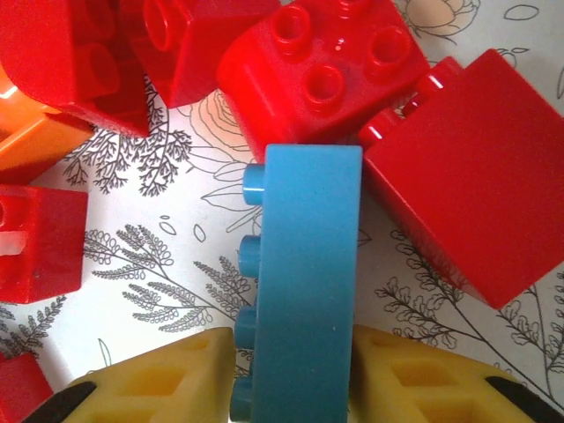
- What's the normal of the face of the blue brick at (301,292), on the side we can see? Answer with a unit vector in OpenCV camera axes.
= x=-0.12, y=-0.01, z=-0.99
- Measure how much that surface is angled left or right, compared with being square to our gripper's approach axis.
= 7 deg left
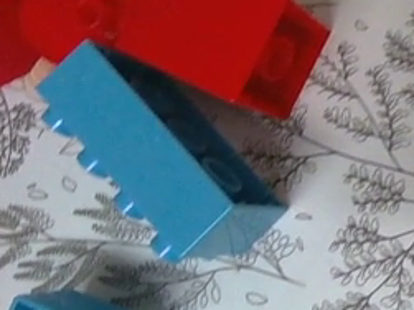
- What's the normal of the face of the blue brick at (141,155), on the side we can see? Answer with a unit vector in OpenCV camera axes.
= x=-0.51, y=-0.10, z=-0.85
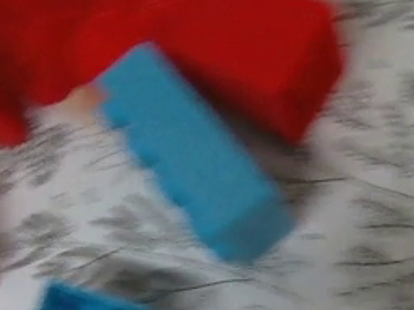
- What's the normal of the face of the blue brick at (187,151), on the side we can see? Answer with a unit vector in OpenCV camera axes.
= x=-0.33, y=-0.42, z=-0.85
